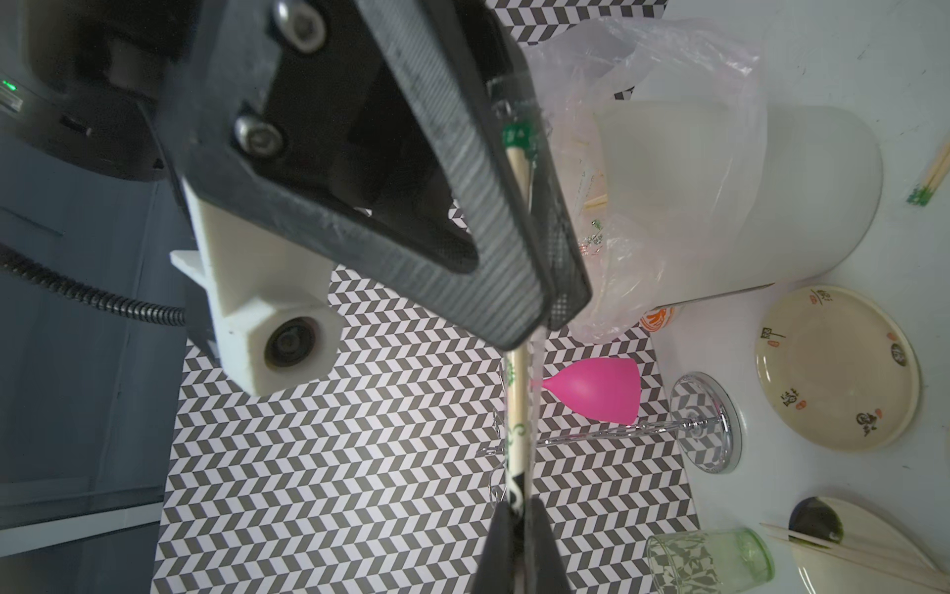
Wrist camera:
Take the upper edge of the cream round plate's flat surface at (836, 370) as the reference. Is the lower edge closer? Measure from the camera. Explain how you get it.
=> Normal (right, down, forward): (-0.99, 0.11, -0.06)
Result: No.
